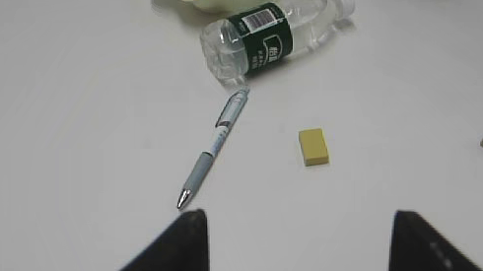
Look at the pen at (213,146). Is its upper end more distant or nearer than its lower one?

More distant

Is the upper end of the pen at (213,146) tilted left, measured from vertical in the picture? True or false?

False

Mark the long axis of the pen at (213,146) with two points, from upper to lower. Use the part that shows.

(245,86) and (179,209)

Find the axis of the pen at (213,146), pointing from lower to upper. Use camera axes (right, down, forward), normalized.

x=0.35, y=-0.72, z=0.60

